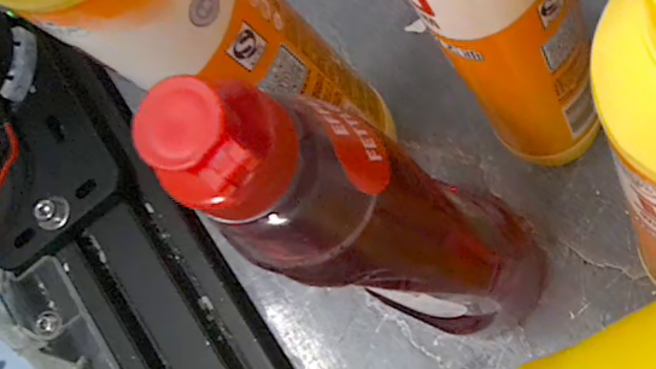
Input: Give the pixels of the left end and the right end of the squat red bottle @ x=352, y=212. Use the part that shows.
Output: x=139, y=108 and x=537, y=301
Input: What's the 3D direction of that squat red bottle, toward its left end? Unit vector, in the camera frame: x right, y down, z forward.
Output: [-0.67, -0.33, -0.67]
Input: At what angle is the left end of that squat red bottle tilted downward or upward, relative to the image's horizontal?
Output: up by 26°
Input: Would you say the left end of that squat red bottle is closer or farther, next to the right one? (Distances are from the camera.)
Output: closer
